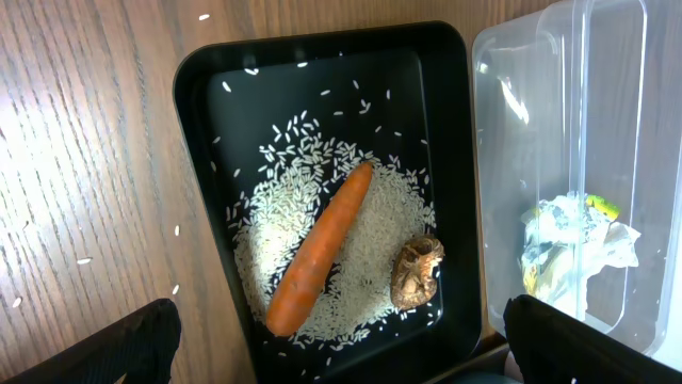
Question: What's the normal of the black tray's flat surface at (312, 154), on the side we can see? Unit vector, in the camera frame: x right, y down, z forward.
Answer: x=0.38, y=0.20, z=-0.90

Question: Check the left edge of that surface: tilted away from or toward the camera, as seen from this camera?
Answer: toward

